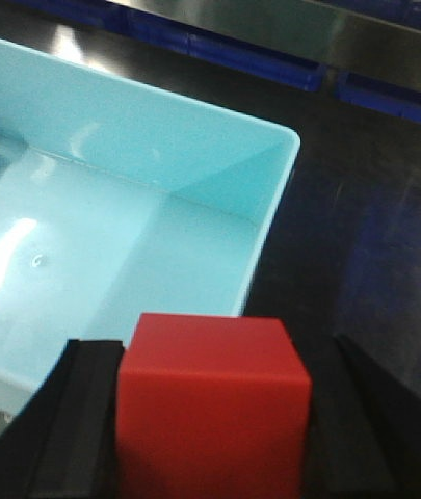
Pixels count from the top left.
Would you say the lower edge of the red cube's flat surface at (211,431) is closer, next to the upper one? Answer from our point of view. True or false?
false

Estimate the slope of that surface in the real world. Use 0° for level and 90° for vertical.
48°

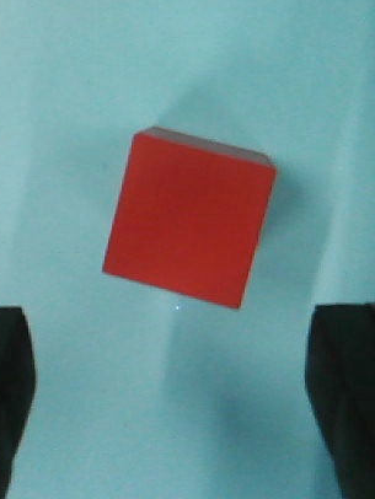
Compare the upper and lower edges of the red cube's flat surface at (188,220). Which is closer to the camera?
the upper edge

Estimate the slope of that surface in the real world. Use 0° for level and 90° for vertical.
1°

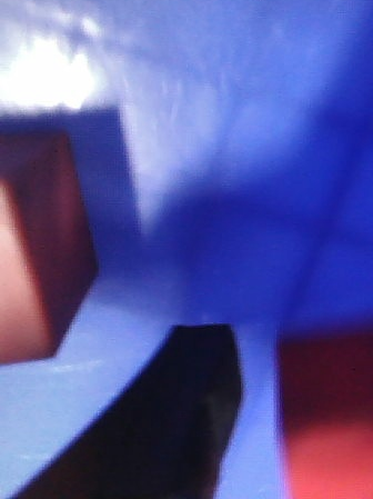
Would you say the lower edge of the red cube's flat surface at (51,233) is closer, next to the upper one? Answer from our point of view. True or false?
true

